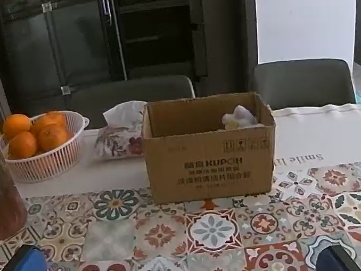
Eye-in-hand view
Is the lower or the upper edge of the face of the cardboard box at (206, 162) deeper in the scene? lower
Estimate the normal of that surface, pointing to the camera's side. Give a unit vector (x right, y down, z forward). x=0.03, y=0.52, z=-0.85
